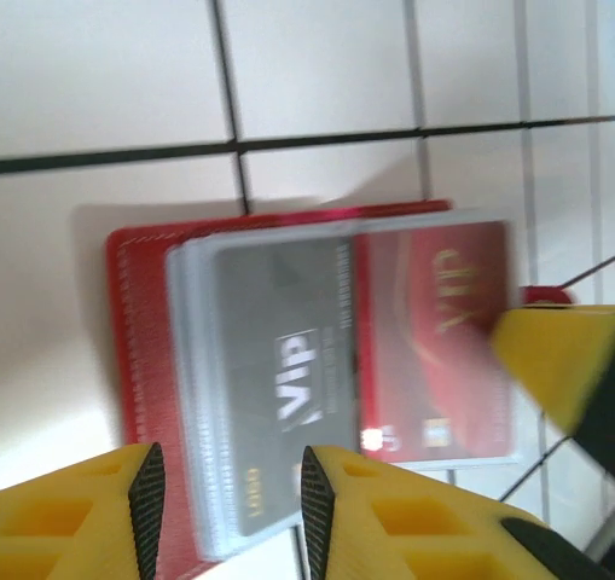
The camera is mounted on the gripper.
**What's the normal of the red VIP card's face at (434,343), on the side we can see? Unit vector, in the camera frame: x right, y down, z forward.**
(0.06, 0.11, -0.99)

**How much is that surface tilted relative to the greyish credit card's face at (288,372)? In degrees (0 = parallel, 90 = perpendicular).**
40°

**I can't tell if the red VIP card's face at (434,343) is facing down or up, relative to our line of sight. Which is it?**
Down

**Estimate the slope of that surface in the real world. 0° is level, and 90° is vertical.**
41°

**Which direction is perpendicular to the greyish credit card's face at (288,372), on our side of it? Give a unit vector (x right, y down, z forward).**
(0.68, 0.06, -0.73)

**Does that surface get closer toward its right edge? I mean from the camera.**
No

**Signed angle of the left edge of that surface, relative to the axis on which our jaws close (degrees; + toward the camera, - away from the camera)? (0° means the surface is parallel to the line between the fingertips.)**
34

